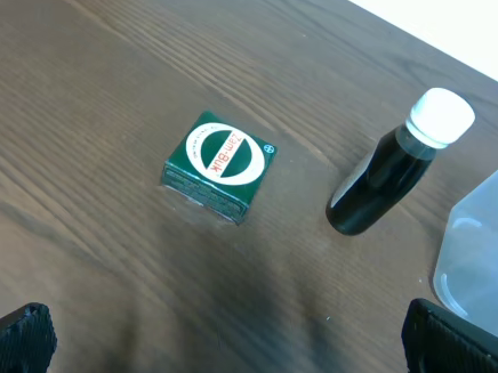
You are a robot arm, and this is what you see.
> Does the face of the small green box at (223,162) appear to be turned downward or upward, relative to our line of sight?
upward
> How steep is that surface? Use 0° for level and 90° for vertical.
1 degree
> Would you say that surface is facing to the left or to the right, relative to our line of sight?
to the right
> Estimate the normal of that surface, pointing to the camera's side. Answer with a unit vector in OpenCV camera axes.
(0.32, -0.57, -0.75)
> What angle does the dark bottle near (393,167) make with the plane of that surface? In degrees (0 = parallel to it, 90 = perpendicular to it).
85 degrees
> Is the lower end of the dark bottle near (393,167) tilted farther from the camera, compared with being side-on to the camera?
yes
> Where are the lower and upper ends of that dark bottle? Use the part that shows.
(334,227) and (460,97)
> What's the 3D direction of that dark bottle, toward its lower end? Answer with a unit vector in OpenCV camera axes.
(-0.36, 0.62, 0.69)
